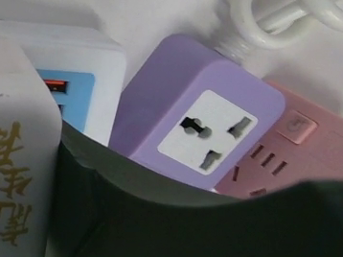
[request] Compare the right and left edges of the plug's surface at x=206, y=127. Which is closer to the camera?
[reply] The left edge
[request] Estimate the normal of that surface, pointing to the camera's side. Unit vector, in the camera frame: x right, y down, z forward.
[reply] [0.50, 0.44, -0.75]
